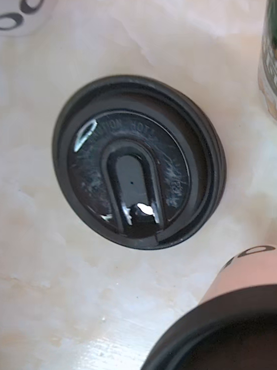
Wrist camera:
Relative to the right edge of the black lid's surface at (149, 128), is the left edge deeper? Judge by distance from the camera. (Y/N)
Y
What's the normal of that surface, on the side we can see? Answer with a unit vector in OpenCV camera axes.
(-0.30, 0.19, -0.94)
